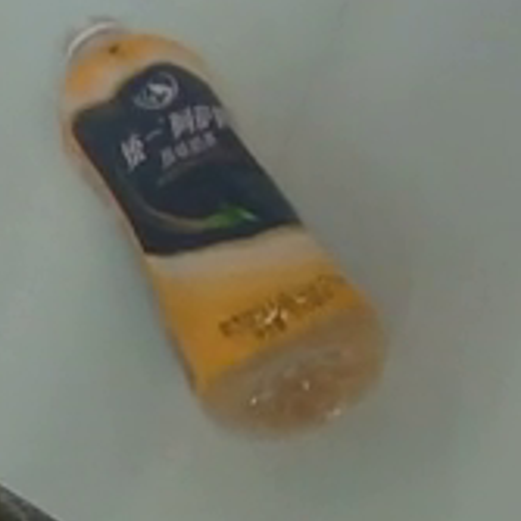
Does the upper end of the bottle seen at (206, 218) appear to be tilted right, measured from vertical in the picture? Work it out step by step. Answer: Ends: upper (95, 21); lower (319, 422)
Result: Nope.
